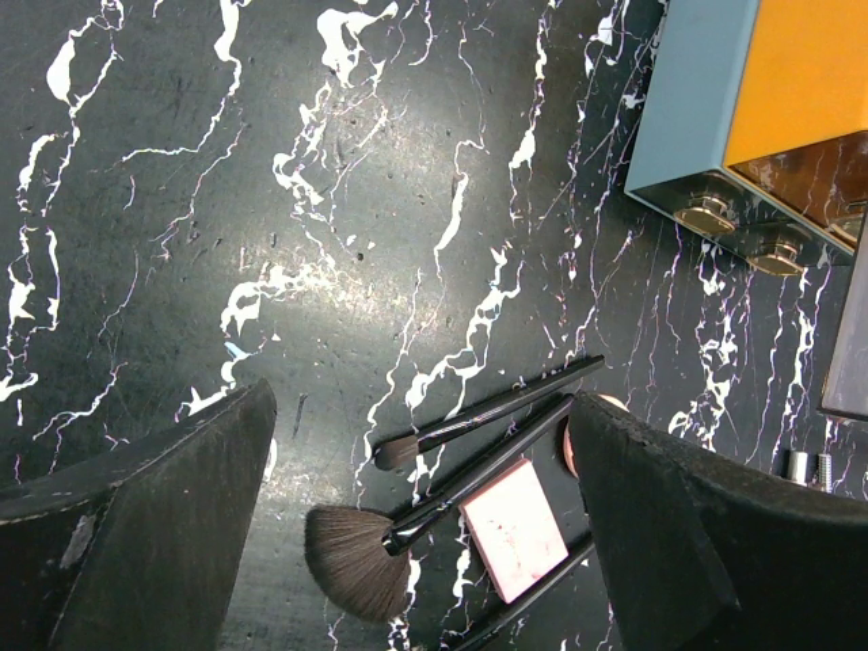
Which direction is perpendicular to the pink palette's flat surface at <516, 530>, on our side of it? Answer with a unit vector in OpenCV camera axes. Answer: x=0.43, y=0.02, z=-0.90
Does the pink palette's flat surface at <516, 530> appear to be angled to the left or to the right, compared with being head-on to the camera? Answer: right
